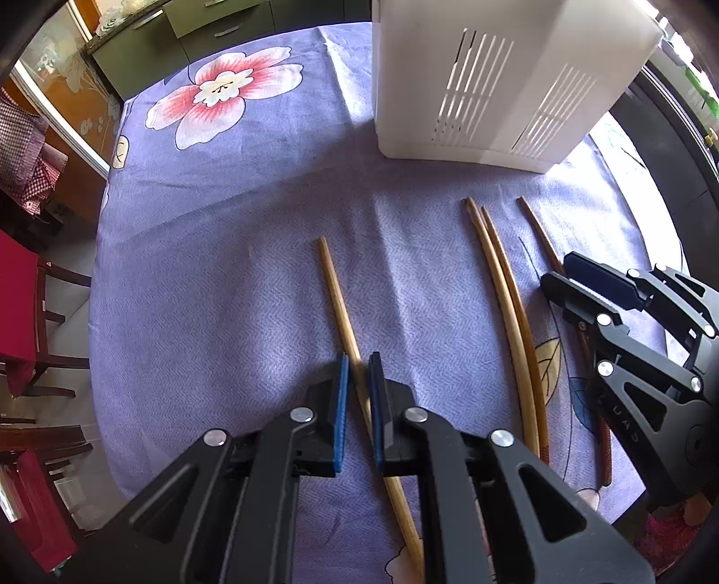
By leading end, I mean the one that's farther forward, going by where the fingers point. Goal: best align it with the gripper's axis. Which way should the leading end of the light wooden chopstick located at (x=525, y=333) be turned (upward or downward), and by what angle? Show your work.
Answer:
Ends: upper (x=481, y=206); lower (x=545, y=465)
Axis, lower to upper (right, down, forward): (-0.22, -0.94, 0.24)
Fingers: (-0.02, -0.26, 0.97)
Result: turn it 60 degrees downward
